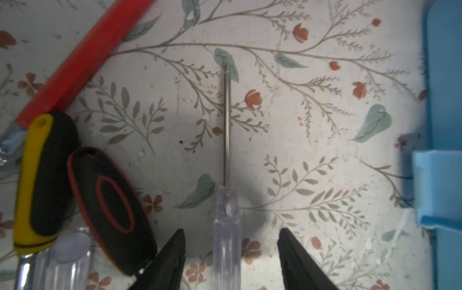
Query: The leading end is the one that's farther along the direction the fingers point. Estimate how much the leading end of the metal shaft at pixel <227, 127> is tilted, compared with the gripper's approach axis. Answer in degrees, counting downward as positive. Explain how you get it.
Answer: Ends: upper <227, 64>; lower <226, 186>
Axis, lower to upper (right, down, forward): x=0.01, y=-1.00, z=-0.02
Fingers: x=-0.01, y=-0.45, z=0.89
Result: -65
